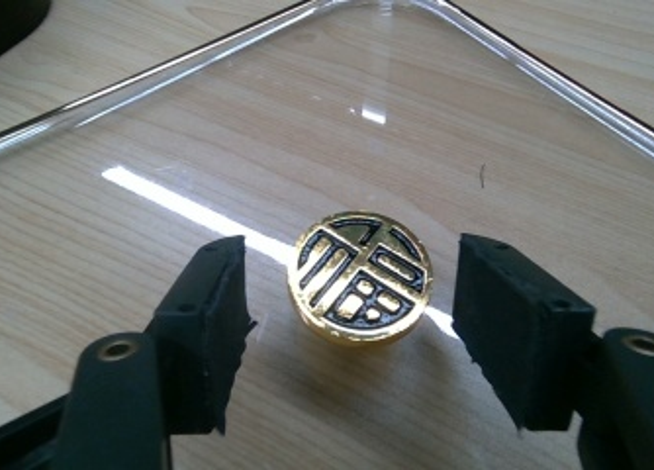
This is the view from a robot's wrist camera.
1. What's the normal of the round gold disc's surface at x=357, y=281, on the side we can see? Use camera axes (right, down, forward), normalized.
(0.01, -0.47, -0.88)
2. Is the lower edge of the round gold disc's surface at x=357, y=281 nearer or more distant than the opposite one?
nearer
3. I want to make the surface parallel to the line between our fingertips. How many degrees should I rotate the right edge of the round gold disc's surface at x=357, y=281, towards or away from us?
turn it 1 deg away from us
